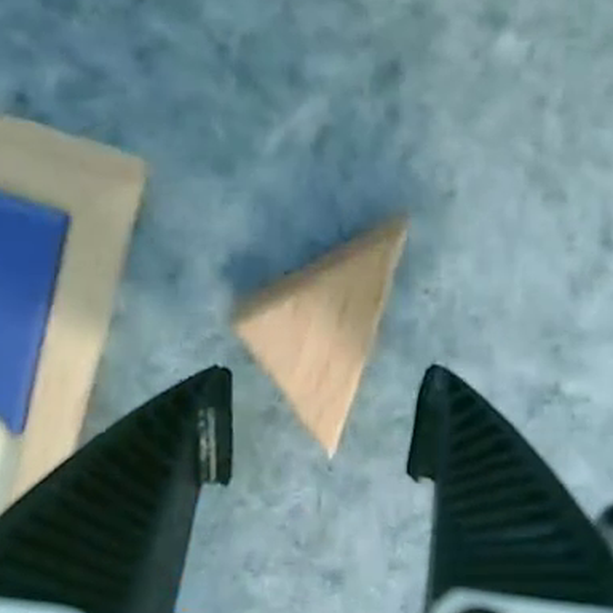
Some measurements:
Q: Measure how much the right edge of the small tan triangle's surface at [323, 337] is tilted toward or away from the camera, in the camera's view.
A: Away by 2 deg.
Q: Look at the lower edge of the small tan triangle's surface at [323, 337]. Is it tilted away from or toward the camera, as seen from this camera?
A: Away.
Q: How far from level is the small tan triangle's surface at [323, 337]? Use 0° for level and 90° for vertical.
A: 1 deg.
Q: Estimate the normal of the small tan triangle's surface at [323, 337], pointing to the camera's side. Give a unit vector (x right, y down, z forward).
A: [0.01, 0.50, -0.87]
